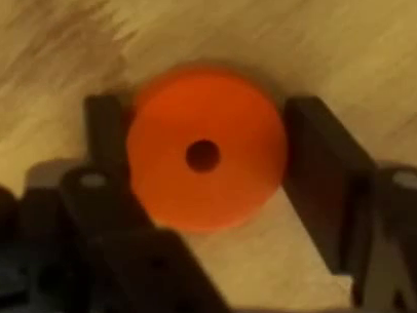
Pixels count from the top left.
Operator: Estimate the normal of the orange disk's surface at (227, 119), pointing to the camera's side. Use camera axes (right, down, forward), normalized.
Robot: (0.13, 0.28, -0.95)
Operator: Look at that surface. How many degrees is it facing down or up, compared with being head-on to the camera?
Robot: 14° down
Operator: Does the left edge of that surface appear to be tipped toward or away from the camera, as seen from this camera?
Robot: toward
